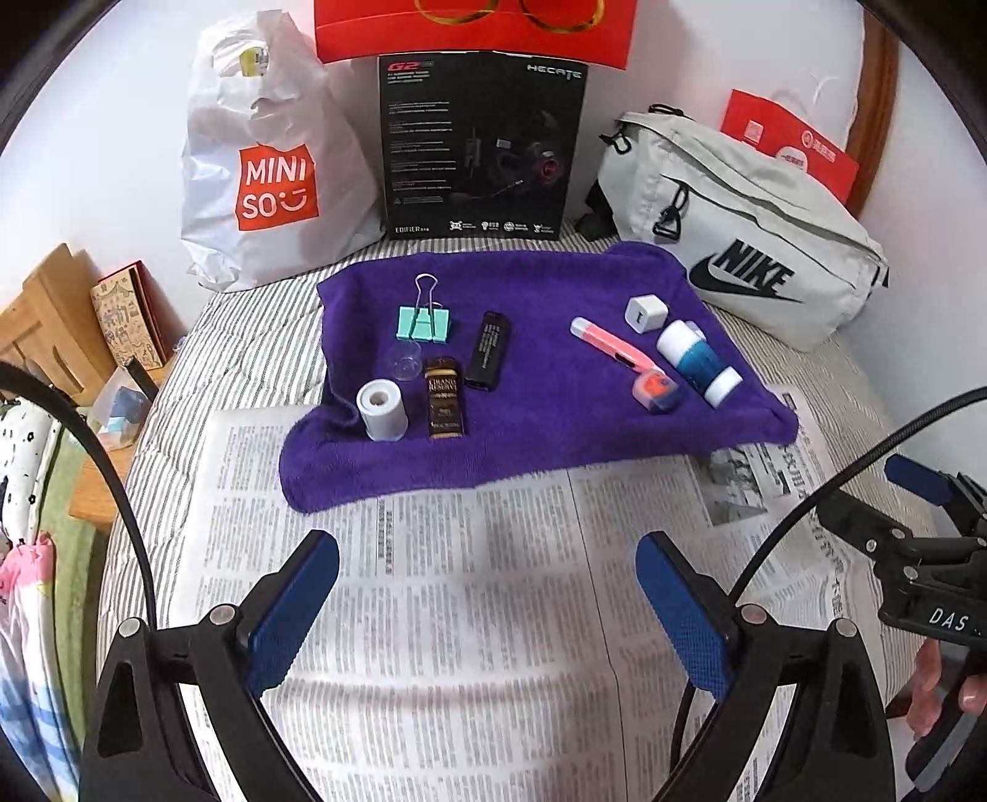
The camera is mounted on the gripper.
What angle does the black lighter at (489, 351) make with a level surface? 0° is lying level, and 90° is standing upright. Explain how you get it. Ends: upper (499, 312); lower (479, 390)
Axis, lower to upper (right, down, forward): (0.17, -0.80, 0.58)
Up: (0.06, -0.63, -0.77)
Result: 4°
